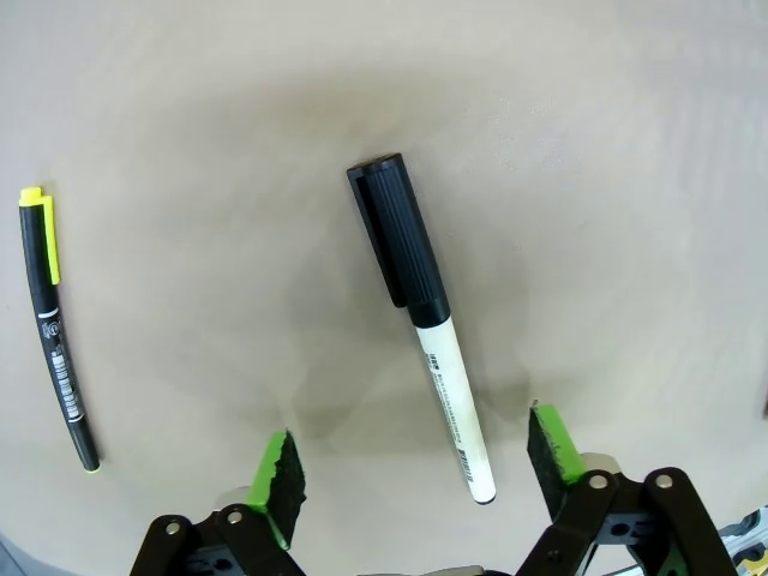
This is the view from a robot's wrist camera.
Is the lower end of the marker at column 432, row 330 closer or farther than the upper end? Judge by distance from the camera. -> farther
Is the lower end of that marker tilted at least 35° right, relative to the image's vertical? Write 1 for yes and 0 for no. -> 0
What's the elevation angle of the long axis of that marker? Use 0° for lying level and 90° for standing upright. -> 3°
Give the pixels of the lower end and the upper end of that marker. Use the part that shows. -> column 490, row 502 and column 370, row 160
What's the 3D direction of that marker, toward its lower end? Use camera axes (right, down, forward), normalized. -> [0.34, 0.85, 0.40]
